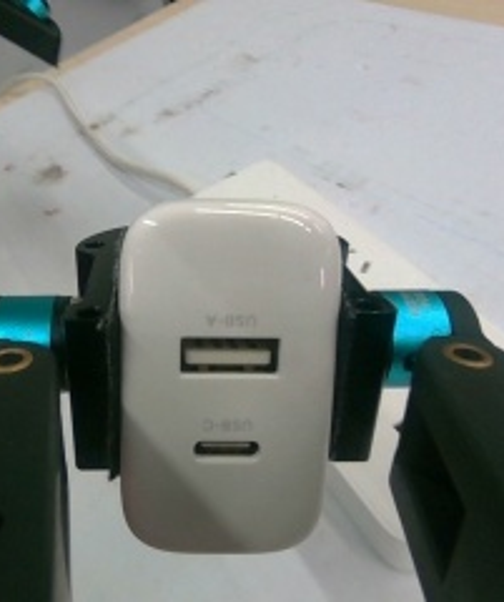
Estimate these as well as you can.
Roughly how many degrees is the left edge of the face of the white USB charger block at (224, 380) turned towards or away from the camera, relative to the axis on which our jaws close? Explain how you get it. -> Normal (right, down, forward): [0.12, 0.16, -0.98]
Line between the fingertips: [0.99, 0.01, 0.17]
Result: away from the camera by 3 degrees
